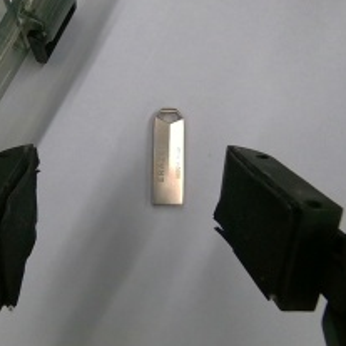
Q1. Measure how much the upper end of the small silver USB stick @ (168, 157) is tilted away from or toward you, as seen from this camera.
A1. 5 degrees away

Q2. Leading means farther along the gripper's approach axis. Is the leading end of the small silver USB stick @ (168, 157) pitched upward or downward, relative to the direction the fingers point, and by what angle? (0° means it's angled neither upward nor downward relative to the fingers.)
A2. 70 degrees up

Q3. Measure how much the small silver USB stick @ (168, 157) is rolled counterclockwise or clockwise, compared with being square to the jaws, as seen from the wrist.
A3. 2 degrees CW

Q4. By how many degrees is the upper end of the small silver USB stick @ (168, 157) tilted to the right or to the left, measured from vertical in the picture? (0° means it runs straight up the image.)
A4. 2 degrees right

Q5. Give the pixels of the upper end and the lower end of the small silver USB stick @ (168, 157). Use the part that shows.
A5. (169, 109) and (166, 205)

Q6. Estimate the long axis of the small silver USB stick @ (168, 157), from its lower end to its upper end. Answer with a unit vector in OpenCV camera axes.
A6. (0.03, -1.00, 0.05)

